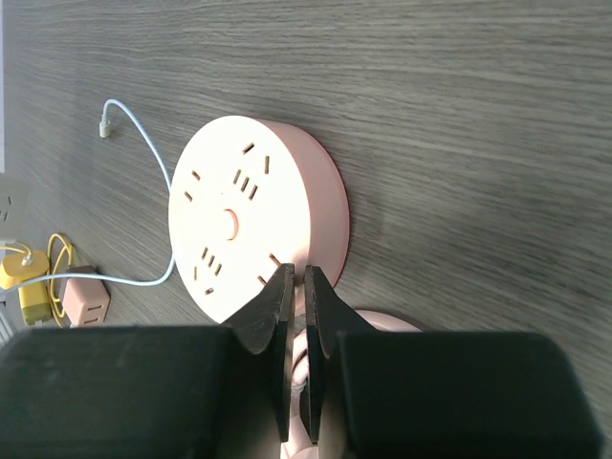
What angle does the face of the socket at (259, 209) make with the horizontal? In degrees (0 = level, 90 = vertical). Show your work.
Normal (right, down, forward): [-0.62, 0.08, -0.78]
Up: [-0.64, 0.07, -0.76]
Result: 2 deg.
